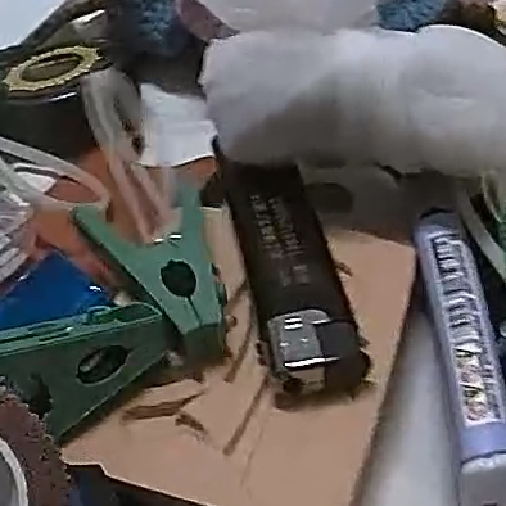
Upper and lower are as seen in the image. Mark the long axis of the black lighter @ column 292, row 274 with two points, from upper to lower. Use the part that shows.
column 253, row 148 and column 325, row 402

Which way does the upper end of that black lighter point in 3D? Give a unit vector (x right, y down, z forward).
(-0.18, -0.68, 0.71)

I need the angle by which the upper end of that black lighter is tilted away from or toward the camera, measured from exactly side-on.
Away by 45 degrees

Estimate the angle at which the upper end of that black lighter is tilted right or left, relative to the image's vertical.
Left by 16 degrees

